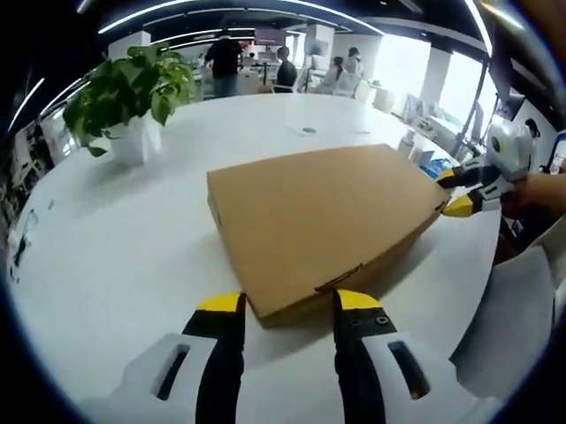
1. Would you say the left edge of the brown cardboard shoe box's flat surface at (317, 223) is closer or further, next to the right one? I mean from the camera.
closer
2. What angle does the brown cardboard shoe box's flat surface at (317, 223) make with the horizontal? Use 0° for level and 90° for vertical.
2°
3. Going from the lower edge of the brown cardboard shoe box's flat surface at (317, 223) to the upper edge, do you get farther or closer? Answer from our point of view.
farther
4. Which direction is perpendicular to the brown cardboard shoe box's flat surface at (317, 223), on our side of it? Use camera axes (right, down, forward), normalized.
(0.07, -0.66, -0.74)
